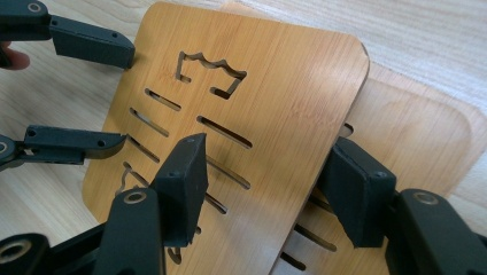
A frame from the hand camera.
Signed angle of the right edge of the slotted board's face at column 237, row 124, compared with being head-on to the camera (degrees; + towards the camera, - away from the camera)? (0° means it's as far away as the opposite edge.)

31

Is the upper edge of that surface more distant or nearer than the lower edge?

More distant

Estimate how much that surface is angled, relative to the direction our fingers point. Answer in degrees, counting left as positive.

32

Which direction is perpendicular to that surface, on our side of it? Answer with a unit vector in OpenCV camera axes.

(-0.49, -0.12, -0.86)

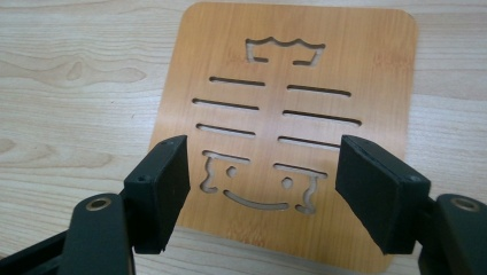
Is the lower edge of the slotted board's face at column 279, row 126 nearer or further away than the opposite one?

Nearer

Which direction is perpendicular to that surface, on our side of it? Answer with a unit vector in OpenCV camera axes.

(-0.21, -0.17, -0.96)

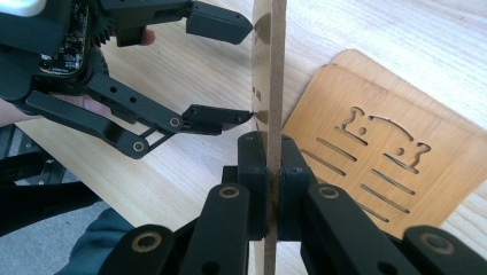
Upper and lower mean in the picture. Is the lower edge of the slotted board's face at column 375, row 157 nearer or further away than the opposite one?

Further away

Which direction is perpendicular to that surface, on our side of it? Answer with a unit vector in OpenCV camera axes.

(-0.30, 0.16, -0.94)

